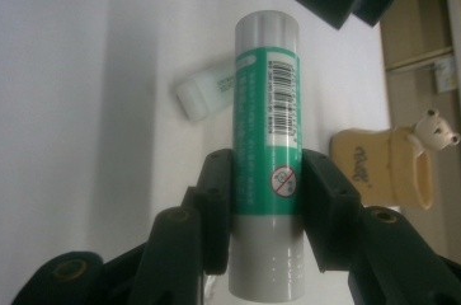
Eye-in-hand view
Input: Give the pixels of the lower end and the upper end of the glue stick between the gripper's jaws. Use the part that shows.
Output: x=265, y=302 and x=269, y=11
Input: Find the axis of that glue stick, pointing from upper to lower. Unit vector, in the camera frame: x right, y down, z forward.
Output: [-0.03, 0.98, -0.17]
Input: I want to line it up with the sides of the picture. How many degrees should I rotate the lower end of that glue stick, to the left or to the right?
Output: turn it to the right by 1 degree
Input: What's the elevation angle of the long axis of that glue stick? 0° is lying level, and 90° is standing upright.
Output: 1 degree
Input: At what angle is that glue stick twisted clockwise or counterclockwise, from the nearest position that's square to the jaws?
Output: clockwise by 2 degrees
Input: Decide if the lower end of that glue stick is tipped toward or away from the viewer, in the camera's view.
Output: toward the viewer
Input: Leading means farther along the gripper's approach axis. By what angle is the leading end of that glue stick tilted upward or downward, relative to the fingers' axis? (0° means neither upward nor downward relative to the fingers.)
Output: upward by 62 degrees
